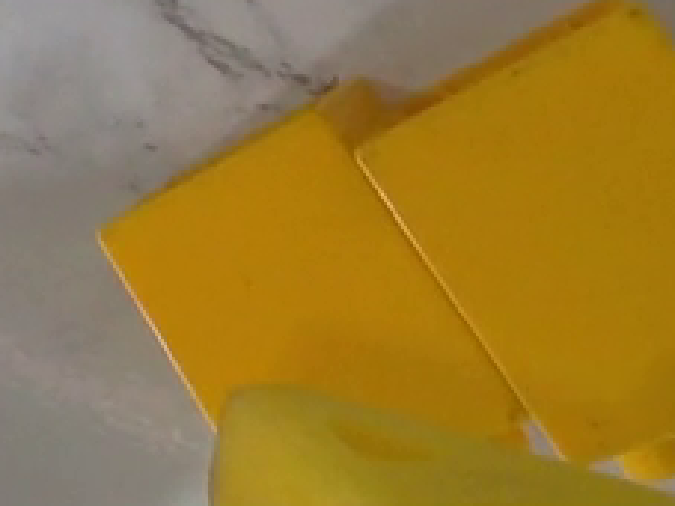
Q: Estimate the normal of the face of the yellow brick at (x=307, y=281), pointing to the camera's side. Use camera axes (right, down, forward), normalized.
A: x=-0.16, y=0.24, z=-0.96
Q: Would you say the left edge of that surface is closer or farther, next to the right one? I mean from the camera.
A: farther
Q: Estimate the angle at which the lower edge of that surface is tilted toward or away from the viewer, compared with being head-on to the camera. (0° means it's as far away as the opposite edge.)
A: away by 15°
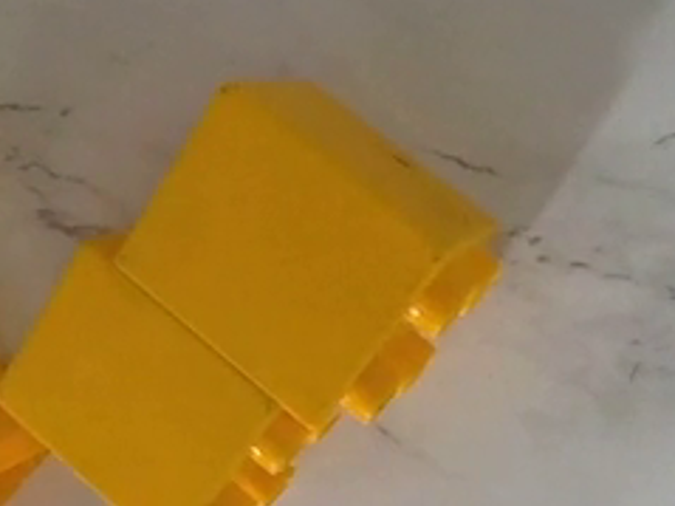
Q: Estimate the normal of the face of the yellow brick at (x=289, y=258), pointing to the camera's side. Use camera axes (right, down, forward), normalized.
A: x=-0.33, y=0.12, z=-0.94
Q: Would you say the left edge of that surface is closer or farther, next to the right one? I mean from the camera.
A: farther
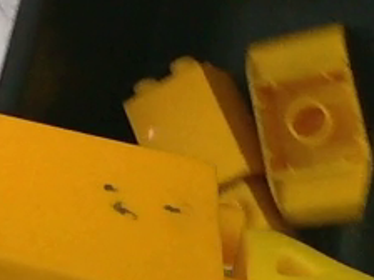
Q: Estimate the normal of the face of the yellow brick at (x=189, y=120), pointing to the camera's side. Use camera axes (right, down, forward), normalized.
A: x=-0.40, y=-0.04, z=-0.91
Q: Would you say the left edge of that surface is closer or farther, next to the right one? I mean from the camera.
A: farther
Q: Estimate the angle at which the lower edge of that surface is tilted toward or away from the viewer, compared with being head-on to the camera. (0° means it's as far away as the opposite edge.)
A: toward by 4°
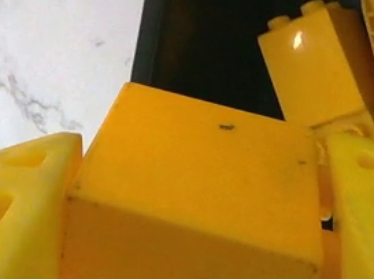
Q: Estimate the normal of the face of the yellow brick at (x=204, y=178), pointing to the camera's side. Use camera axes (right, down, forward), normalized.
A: x=0.07, y=-0.73, z=-0.68
